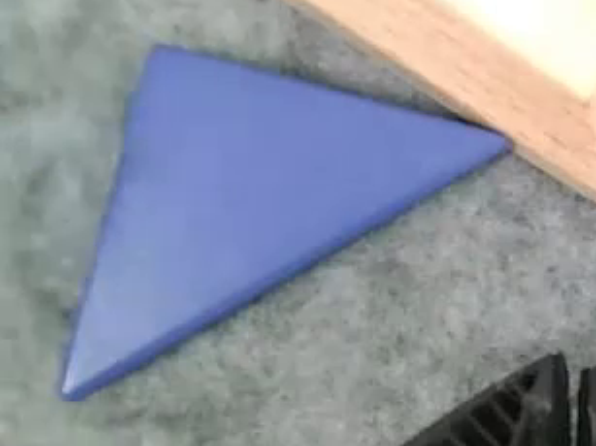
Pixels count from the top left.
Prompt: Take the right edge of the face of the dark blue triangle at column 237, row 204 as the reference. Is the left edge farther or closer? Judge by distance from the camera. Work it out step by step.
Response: Normal (right, down, forward): (-0.09, -0.01, -1.00)
Result: Farther

